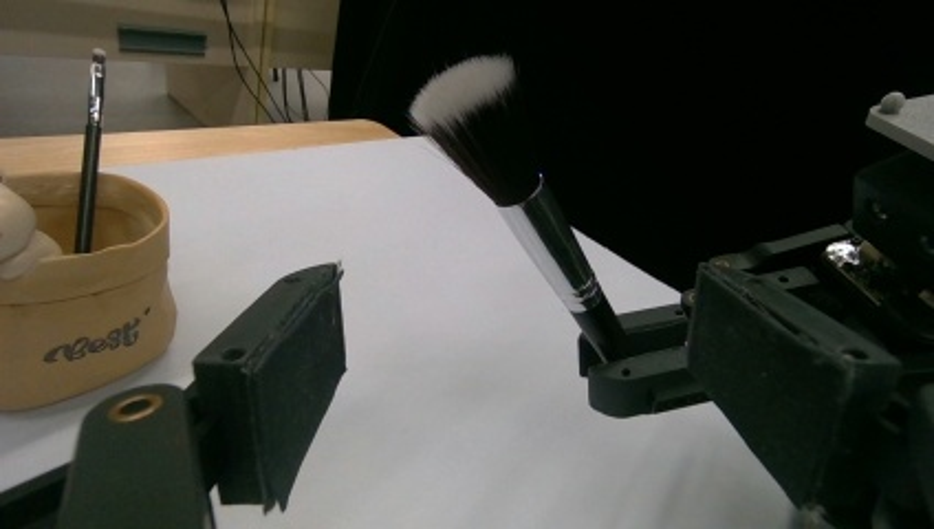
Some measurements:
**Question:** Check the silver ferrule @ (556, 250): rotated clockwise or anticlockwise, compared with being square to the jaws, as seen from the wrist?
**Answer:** Anticlockwise

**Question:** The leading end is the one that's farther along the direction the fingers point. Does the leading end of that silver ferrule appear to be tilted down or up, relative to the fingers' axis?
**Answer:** Down

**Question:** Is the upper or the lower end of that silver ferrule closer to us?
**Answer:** Upper

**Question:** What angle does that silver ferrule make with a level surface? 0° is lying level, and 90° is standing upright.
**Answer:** 42°

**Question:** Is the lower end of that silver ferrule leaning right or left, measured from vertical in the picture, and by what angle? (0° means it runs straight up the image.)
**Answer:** 31° right

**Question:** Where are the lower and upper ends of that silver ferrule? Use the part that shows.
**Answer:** (590, 308) and (521, 193)

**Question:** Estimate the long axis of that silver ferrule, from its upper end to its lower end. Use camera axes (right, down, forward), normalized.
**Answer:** x=0.50, y=0.62, z=0.61

